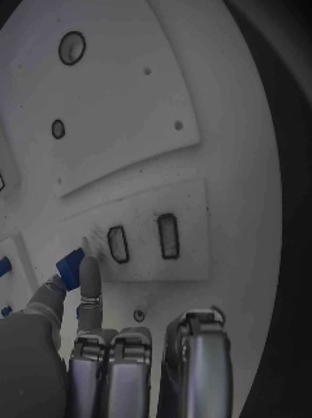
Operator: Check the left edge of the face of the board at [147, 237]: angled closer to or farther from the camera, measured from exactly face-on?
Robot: Farther.
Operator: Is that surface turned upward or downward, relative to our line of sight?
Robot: Down.
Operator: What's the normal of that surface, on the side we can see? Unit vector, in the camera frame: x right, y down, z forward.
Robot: (-0.20, 0.23, -0.95)
